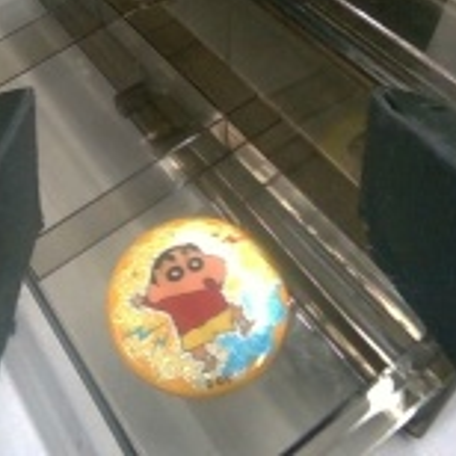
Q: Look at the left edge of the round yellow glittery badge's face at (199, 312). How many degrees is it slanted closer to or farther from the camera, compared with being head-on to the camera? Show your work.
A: Normal (right, down, forward): [-0.03, -0.46, -0.89]
Result: 4° farther
